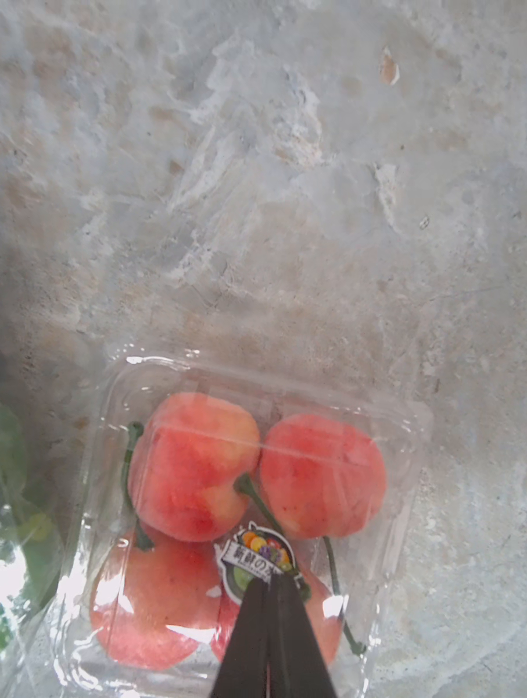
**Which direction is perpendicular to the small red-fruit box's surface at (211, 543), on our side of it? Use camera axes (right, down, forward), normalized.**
(0.06, 0.00, -1.00)

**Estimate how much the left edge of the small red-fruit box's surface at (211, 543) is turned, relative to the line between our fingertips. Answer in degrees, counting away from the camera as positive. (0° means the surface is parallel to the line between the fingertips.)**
-5

